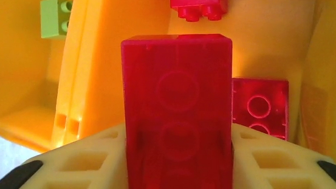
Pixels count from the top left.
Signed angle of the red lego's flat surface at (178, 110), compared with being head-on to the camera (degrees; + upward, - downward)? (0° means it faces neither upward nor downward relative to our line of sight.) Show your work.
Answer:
Normal (right, down, forward): [-0.09, 0.33, -0.94]
Result: -23
